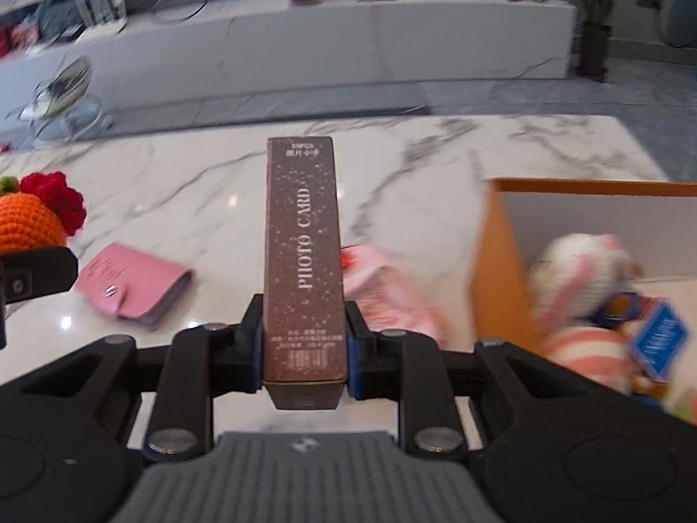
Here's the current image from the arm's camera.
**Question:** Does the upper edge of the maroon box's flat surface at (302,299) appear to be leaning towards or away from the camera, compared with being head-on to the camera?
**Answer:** Away

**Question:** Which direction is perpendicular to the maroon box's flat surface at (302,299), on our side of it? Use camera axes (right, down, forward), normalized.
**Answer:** [0.04, -0.39, -0.92]

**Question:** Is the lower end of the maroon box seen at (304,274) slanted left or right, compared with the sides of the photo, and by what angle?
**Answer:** 1° right

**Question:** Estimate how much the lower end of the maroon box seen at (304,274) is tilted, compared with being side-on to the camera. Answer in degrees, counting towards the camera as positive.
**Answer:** 25

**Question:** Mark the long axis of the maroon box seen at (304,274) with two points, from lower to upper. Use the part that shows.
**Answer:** (306,410) and (302,137)

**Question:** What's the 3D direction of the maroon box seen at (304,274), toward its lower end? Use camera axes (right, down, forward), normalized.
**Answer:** [0.06, 0.91, -0.40]

